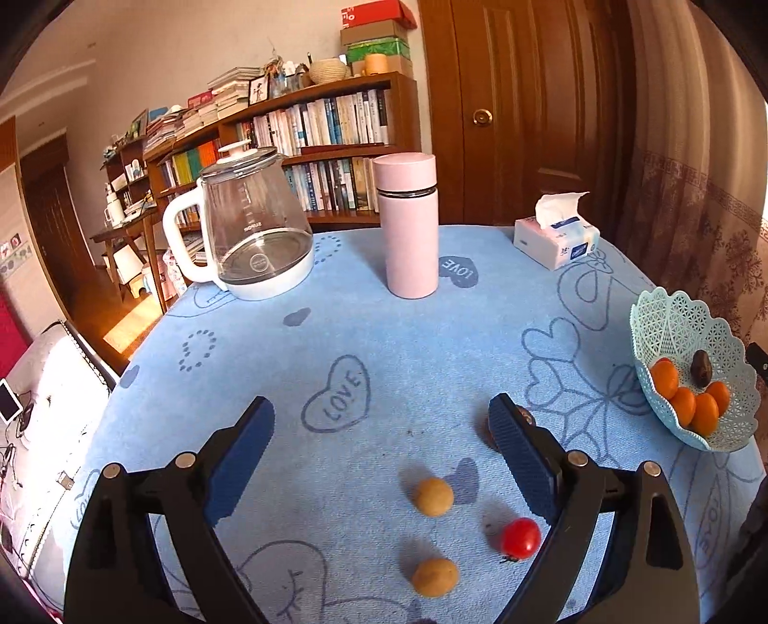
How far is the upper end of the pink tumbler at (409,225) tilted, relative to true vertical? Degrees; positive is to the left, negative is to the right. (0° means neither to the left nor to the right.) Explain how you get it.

Ends: upper (403,152); lower (413,298)
Axis, lower to upper (right, down, forward): x=-0.10, y=-0.77, z=-0.63
Up: x=-0.08, y=-0.76, z=-0.64
Result: 1

